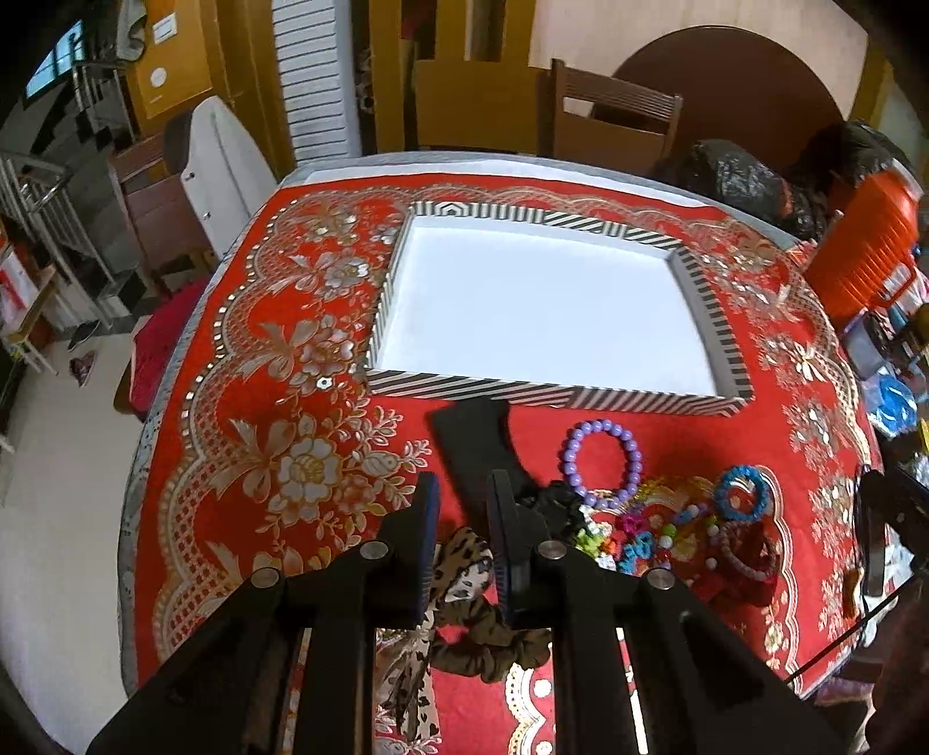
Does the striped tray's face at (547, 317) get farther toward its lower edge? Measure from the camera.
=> no
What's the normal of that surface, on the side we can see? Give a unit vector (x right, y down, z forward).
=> x=0.04, y=-0.53, z=-0.85
